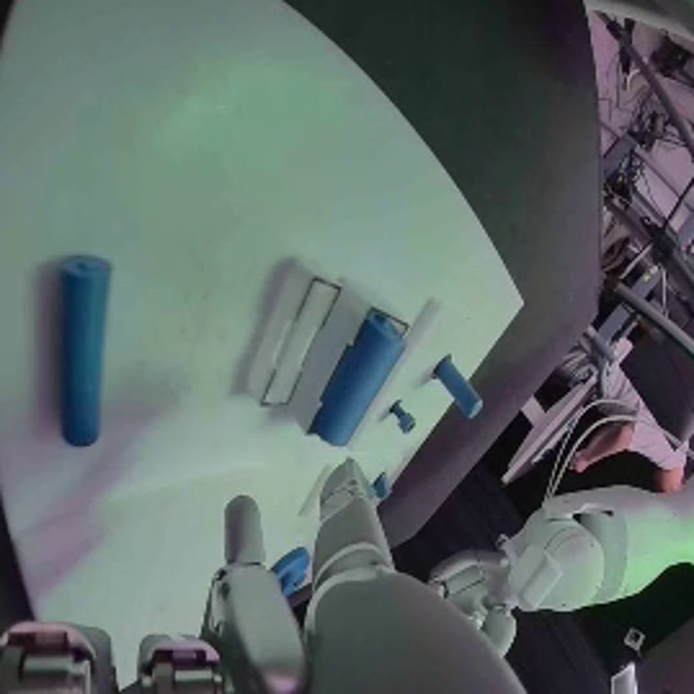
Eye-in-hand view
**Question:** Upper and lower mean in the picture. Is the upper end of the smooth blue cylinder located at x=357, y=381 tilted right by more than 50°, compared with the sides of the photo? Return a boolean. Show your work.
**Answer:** Ends: upper x=392, y=322; lower x=323, y=440
Result: False

